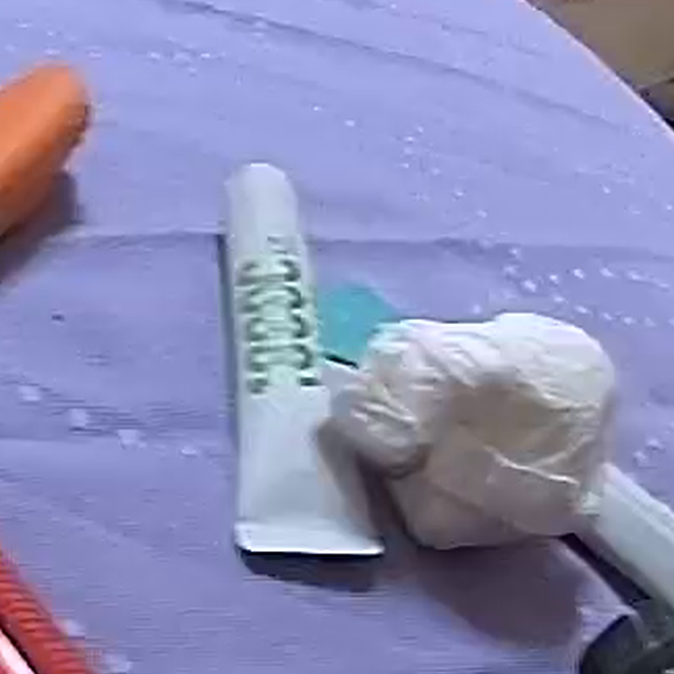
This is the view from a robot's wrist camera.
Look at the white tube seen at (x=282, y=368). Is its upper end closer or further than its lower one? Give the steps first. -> Ends: upper (x=251, y=165); lower (x=302, y=571)
Axis, lower to upper (right, down, forward): [-0.12, -0.74, 0.66]
Result: Further
